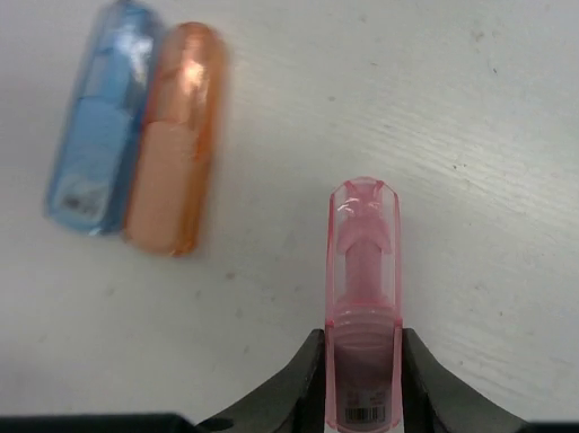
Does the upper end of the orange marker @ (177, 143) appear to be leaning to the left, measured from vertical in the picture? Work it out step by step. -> Ends: upper (195, 21); lower (162, 253)
Result: no
